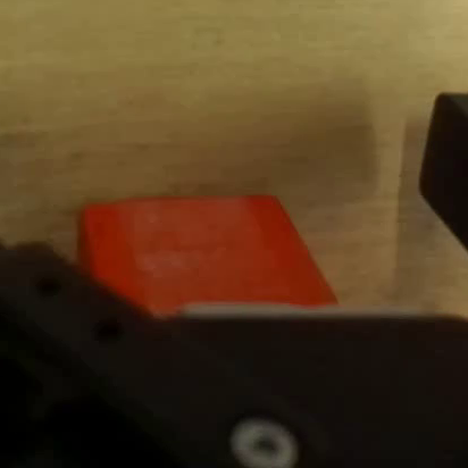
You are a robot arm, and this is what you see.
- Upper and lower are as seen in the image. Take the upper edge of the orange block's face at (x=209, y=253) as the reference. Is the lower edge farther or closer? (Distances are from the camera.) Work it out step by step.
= Normal (right, down, forward): x=0.10, y=-0.84, z=-0.53
Result: Closer
